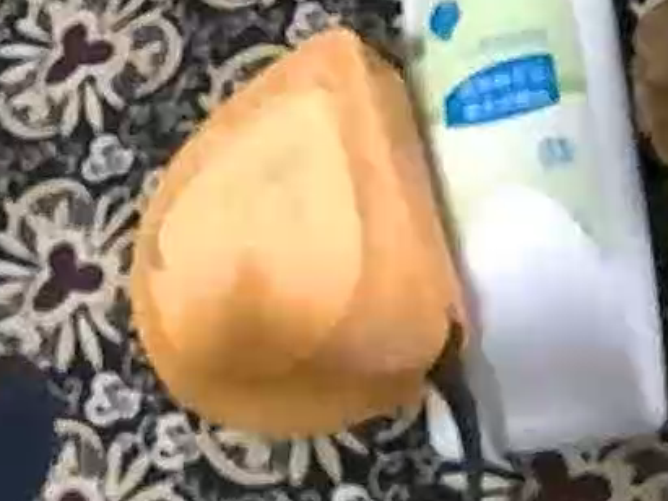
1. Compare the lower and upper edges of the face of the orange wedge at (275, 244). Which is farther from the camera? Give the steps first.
Normal (right, down, forward): [-0.44, -0.26, -0.86]
Result: upper
